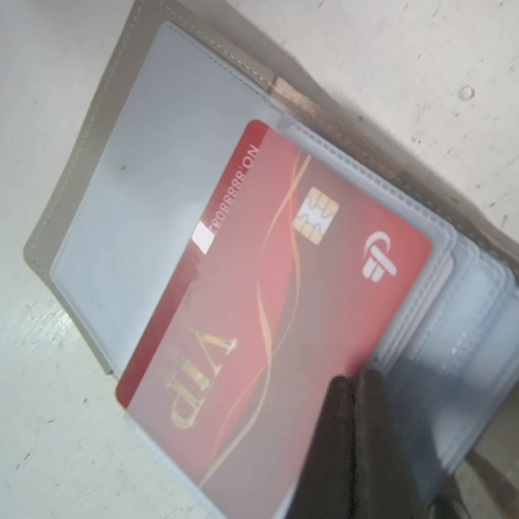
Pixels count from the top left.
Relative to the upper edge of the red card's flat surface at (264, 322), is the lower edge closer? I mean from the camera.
no
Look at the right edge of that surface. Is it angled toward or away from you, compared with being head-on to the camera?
toward me
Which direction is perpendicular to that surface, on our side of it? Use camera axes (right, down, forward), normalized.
x=-0.54, y=0.12, z=-0.83
